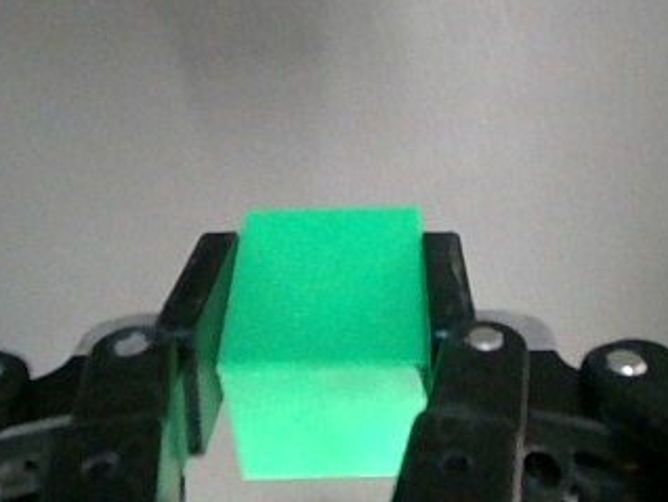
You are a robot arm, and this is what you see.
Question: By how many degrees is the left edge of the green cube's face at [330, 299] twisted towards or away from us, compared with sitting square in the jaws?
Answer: 0°.

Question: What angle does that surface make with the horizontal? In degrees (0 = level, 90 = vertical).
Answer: 87°.

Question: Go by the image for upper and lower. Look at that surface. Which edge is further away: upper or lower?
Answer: Upper.

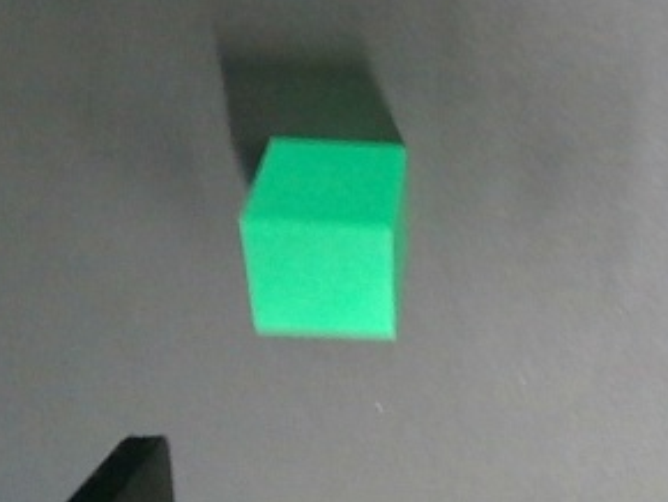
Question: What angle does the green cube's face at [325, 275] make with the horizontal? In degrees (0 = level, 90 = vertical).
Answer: 6°.

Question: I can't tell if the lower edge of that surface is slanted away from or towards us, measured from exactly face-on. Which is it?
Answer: Away.

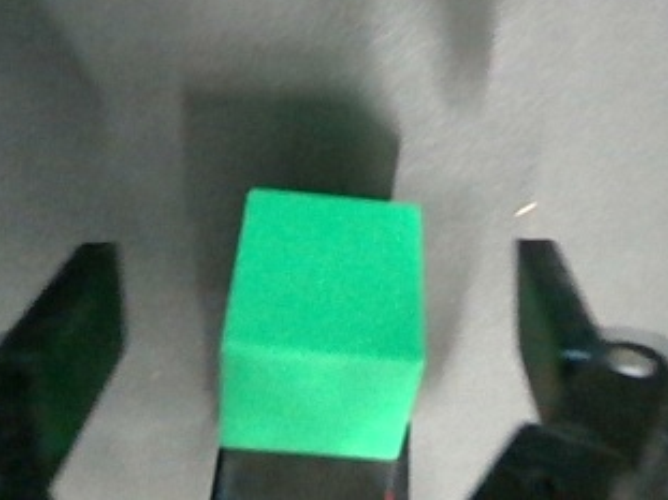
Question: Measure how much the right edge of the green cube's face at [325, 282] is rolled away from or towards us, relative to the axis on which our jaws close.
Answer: Away by 9°.

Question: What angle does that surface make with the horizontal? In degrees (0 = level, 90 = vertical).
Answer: 89°.

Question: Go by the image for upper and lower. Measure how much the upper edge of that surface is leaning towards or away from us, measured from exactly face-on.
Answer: Away by 38°.

